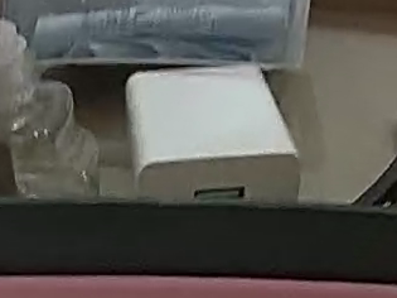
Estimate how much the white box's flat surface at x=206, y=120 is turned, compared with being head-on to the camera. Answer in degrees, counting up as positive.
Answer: 59
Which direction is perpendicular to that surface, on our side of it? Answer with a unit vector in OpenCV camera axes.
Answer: [0.01, -0.84, -0.54]
